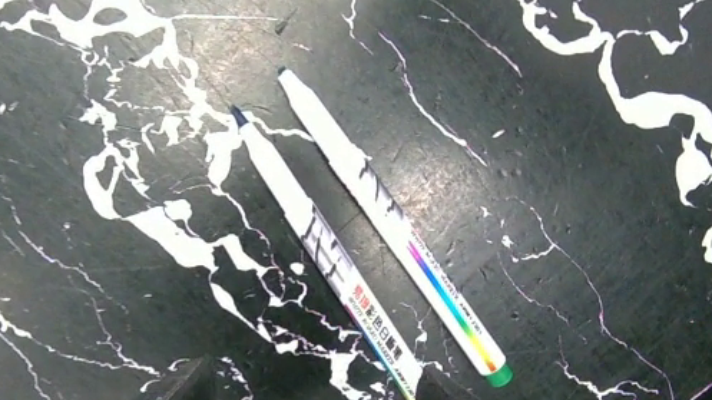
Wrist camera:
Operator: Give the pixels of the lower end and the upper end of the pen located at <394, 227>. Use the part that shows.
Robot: <505, 384> and <280, 69>
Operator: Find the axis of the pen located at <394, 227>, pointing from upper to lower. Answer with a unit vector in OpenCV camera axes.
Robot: (0.59, 0.80, 0.15)
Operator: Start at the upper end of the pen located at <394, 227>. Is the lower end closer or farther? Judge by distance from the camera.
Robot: farther
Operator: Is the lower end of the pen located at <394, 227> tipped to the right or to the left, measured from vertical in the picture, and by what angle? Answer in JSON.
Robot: {"direction": "right", "degrees": 36}
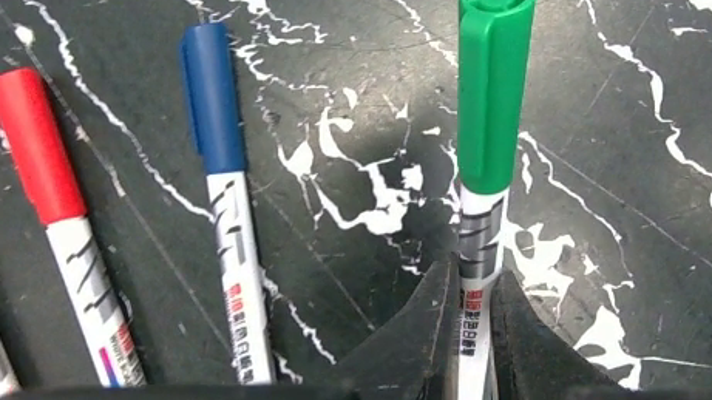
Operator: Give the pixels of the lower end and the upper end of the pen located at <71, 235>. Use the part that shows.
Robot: <124, 391> and <16, 70>
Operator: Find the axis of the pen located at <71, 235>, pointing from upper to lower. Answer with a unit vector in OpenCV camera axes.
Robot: (0.25, 0.96, 0.08)
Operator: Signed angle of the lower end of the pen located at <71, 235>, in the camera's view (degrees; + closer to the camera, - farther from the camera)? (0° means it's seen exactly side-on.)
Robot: -2
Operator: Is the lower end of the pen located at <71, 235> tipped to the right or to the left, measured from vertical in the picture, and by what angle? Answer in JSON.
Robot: {"direction": "right", "degrees": 19}
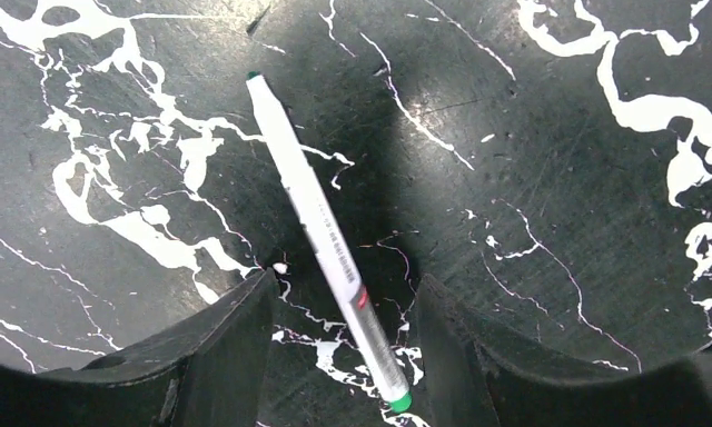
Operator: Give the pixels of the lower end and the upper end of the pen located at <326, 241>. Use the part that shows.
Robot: <402, 411> and <252, 72>
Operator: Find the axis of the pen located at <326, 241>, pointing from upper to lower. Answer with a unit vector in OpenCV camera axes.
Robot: (0.35, 0.87, 0.33)
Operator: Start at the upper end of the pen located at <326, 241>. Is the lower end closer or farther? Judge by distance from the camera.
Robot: farther
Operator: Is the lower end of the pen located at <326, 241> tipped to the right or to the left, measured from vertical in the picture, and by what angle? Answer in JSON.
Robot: {"direction": "right", "degrees": 24}
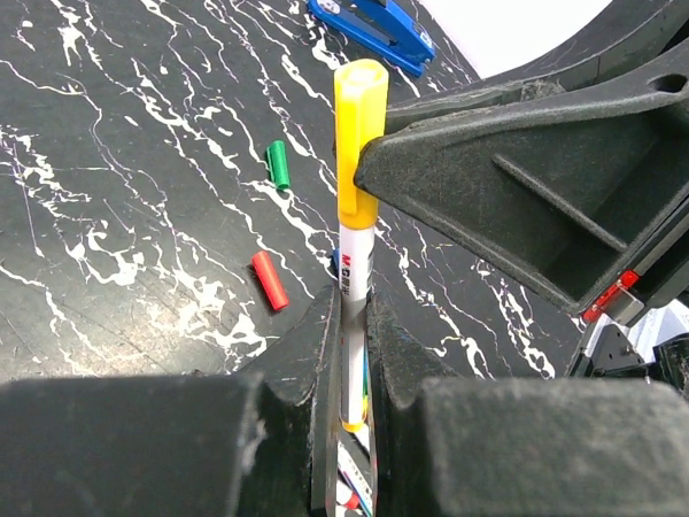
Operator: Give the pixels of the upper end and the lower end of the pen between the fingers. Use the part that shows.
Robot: <356, 59> and <353, 431>
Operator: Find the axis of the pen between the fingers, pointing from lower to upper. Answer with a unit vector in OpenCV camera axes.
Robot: (-0.01, -0.78, -0.63)
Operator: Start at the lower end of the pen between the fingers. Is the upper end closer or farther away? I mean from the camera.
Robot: closer
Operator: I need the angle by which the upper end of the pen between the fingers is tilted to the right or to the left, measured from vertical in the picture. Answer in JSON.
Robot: {"direction": "right", "degrees": 1}
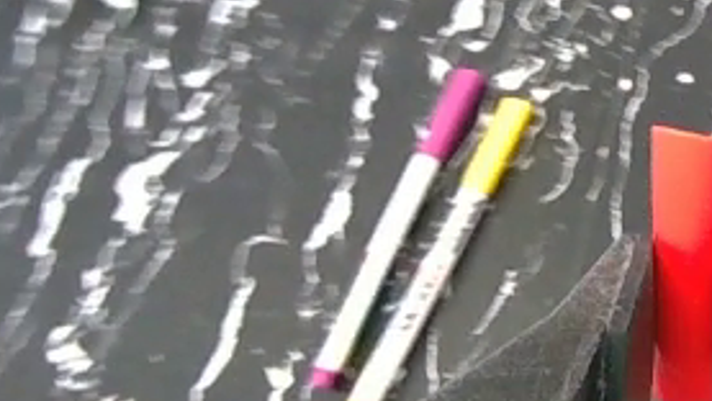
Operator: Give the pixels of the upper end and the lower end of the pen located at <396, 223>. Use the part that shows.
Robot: <473, 70> and <314, 387>
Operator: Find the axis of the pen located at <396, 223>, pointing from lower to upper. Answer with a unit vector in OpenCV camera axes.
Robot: (0.43, -0.90, 0.10)
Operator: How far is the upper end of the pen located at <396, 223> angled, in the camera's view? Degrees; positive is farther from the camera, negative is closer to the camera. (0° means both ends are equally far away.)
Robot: 6
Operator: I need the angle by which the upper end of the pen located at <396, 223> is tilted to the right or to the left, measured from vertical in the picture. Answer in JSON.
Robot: {"direction": "right", "degrees": 27}
